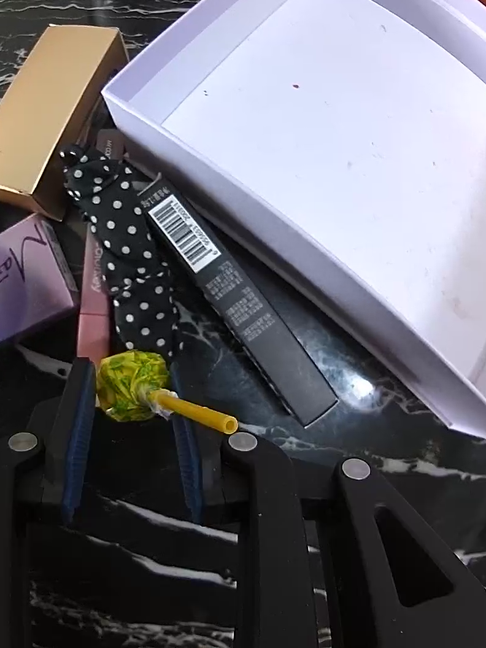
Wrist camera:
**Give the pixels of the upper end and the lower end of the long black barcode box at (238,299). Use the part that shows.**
(149,186) and (320,415)

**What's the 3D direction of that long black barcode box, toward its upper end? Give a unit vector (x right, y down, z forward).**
[-0.60, -0.80, -0.02]

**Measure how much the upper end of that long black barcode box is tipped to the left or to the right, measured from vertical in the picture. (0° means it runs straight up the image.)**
37° to the left

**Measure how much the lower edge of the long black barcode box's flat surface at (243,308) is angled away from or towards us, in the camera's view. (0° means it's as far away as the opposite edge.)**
5° towards us

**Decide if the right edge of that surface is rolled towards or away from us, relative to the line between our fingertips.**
towards us

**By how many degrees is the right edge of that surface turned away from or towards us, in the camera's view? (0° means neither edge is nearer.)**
5° away from us

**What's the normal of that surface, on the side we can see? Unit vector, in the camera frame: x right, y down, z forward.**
[0.08, -0.04, -1.00]

